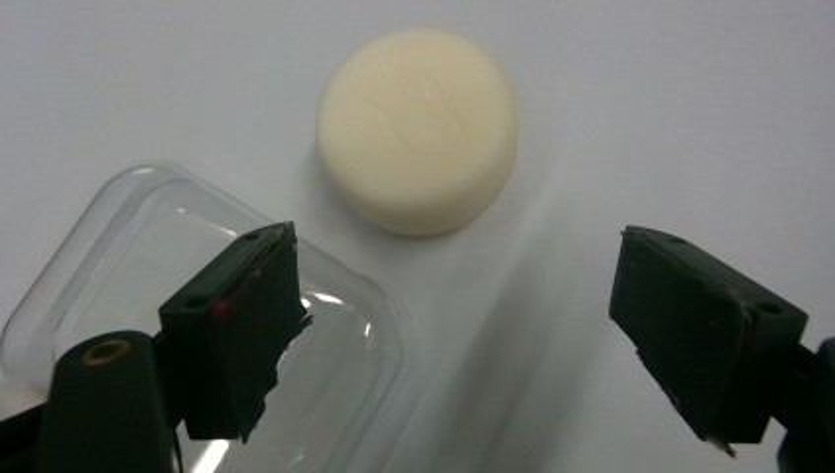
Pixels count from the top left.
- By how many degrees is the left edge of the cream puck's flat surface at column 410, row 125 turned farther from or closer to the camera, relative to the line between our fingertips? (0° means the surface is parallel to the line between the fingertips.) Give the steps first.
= Normal (right, down, forward): x=-0.12, y=-0.19, z=-0.97
Line between the fingertips: x=1.00, y=0.00, z=0.00
Result: Farther by 7 deg.
